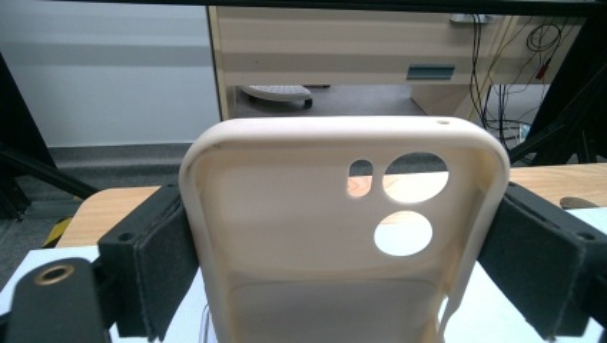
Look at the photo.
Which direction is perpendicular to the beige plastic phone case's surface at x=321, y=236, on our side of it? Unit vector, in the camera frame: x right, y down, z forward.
(0.06, 0.41, -0.91)
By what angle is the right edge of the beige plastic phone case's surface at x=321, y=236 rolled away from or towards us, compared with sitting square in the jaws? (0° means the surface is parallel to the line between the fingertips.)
4 degrees away
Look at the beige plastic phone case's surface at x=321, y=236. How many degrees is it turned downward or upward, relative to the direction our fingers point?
5 degrees down
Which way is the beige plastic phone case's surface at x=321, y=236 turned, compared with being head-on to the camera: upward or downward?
Down
